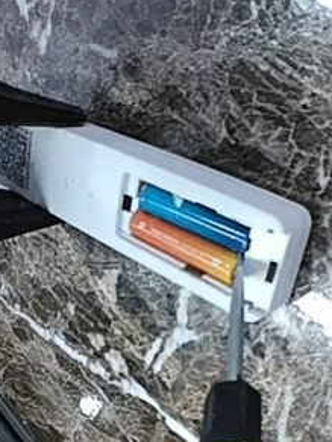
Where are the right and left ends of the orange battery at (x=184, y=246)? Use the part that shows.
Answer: (x=237, y=272) and (x=130, y=220)
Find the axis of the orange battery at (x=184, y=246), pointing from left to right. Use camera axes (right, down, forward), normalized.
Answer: [0.76, 0.36, -0.54]
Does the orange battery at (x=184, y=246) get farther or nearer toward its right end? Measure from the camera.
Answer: Nearer.
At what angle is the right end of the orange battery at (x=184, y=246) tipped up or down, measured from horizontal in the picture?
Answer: 26 degrees down.
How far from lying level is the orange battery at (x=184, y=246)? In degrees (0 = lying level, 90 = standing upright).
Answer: 2 degrees.
